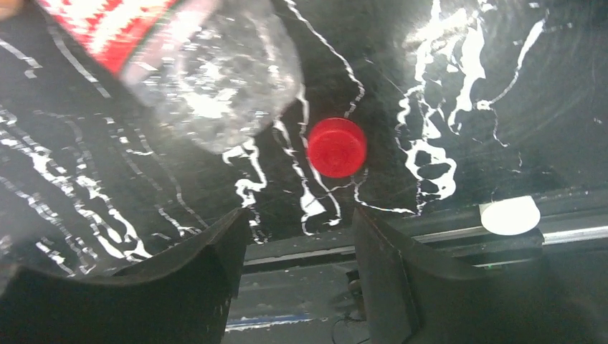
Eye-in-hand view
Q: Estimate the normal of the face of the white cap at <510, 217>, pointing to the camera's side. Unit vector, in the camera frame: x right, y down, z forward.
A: (-0.18, 0.60, -0.78)
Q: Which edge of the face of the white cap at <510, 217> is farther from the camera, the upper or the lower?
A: Lower.
